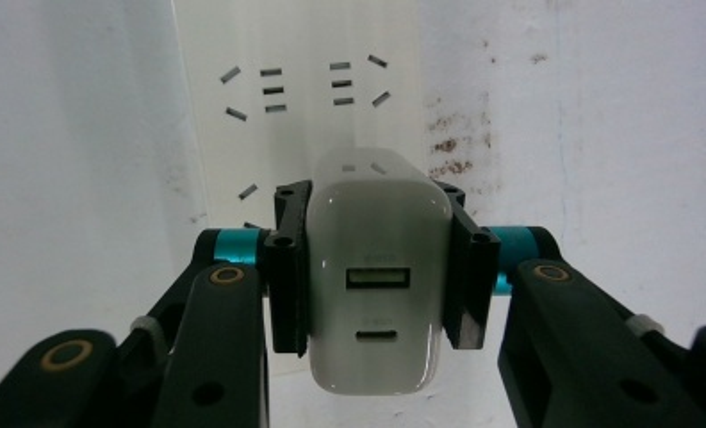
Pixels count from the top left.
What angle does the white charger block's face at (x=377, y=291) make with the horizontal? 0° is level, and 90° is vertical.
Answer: 9 degrees.
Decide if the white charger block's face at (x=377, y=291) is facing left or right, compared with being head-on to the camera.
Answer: Right.
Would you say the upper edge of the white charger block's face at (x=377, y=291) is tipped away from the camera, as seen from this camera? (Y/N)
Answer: N
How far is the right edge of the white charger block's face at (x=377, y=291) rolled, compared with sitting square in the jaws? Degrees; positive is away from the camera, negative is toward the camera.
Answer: 2
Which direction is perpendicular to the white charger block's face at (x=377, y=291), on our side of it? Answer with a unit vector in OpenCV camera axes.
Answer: (0.10, 0.26, -0.96)
